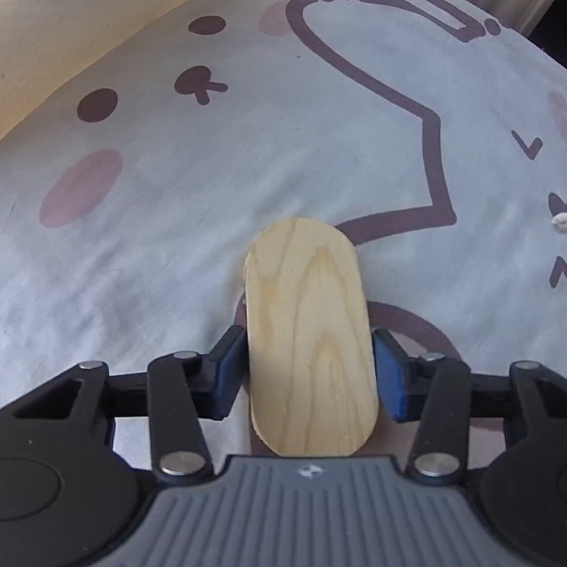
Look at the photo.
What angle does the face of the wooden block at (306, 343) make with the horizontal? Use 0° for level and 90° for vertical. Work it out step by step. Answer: Normal (right, down, forward): x=-0.01, y=-0.23, z=-0.97
Up: x=0.12, y=-0.32, z=-0.94
Result: 9°
